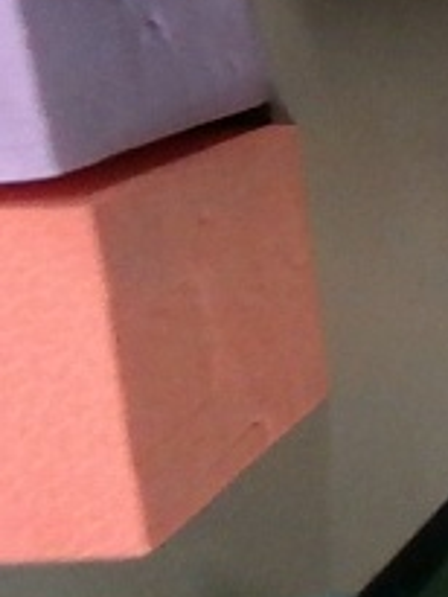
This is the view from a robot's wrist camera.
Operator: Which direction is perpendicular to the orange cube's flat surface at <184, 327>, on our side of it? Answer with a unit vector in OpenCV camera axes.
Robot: [0.86, -0.02, -0.51]
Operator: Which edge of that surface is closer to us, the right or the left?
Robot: Left.
